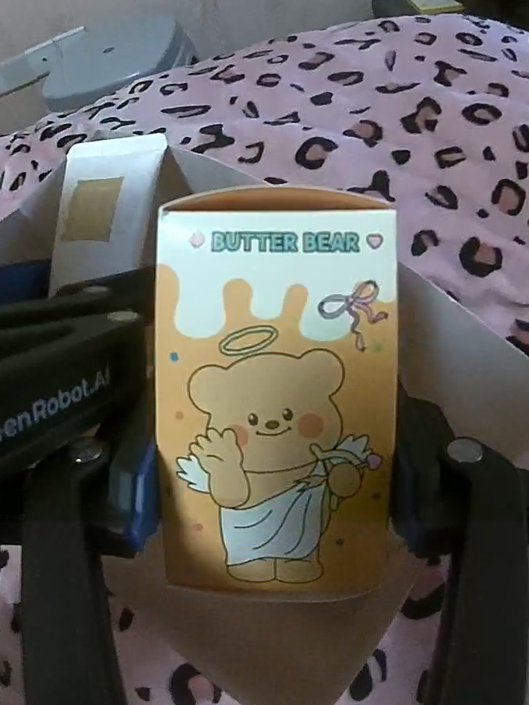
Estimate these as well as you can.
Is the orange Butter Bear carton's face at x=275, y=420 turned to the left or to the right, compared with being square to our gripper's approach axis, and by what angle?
3 degrees left
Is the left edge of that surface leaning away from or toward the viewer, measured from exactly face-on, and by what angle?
3 degrees away
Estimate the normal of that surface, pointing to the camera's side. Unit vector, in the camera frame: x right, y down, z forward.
(-0.07, 0.05, -1.00)
